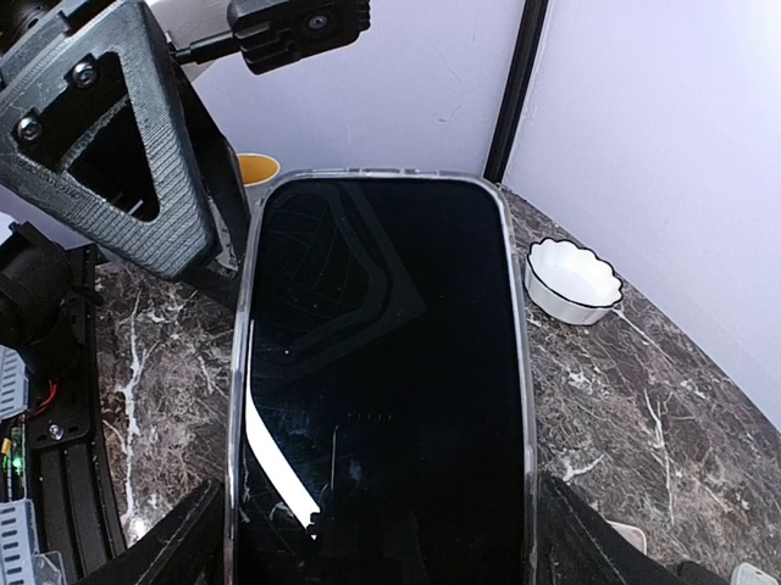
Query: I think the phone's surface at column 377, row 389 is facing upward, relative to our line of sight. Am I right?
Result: yes
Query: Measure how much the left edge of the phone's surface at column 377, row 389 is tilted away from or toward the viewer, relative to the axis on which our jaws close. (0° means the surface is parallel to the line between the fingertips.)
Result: toward the viewer by 1°
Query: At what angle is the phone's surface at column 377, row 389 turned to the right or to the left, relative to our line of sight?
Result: 0°
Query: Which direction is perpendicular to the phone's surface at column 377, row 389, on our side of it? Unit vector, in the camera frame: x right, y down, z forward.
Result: x=0.03, y=-0.40, z=-0.91
